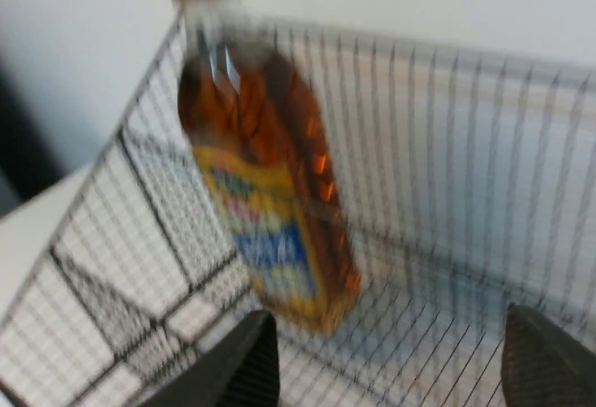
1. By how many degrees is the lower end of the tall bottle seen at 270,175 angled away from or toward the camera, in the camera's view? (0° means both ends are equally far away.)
37° away
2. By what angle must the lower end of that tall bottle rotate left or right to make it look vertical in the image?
turn it 19° left
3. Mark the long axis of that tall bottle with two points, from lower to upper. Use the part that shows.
326,335 and 207,0
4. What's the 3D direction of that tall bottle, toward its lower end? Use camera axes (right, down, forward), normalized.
[0.24, 0.76, 0.60]
